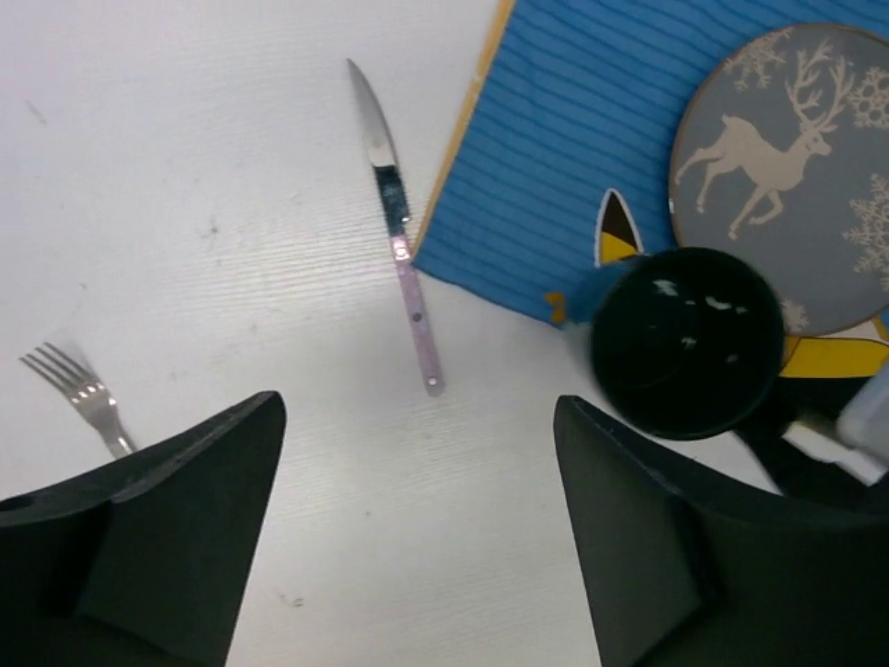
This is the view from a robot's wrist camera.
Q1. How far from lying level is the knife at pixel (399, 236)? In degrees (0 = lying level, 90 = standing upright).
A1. 1°

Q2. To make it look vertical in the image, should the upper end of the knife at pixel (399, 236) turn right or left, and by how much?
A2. Turn it right by 13°

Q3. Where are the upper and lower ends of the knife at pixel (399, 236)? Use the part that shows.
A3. (359, 57) and (436, 395)

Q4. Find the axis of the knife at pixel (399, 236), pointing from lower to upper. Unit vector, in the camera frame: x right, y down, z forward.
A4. [-0.22, -0.97, -0.09]

